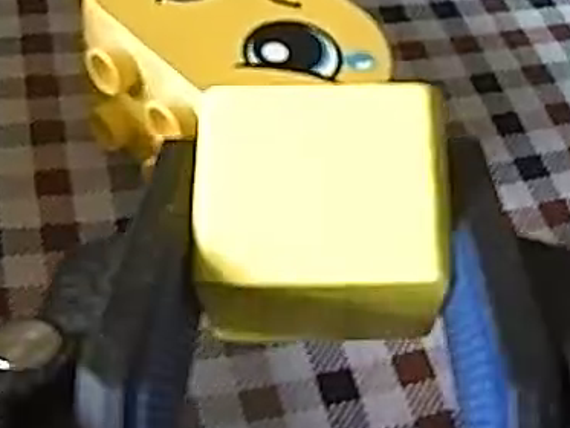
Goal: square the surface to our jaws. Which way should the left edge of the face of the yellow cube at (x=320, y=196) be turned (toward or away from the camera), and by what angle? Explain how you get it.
Normal (right, down, forward): (-0.04, -0.35, -0.94)
Line between the fingertips: (1.00, 0.01, -0.02)
Result: turn it 2° toward the camera
